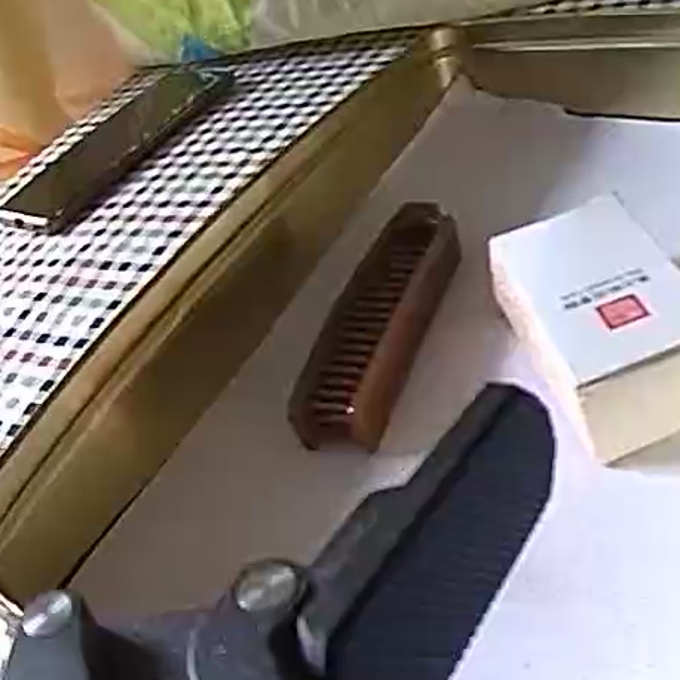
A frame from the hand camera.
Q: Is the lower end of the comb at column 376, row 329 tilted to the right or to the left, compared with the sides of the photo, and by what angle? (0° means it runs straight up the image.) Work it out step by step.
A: Ends: lower column 321, row 456; upper column 437, row 205
Result: 25 deg left
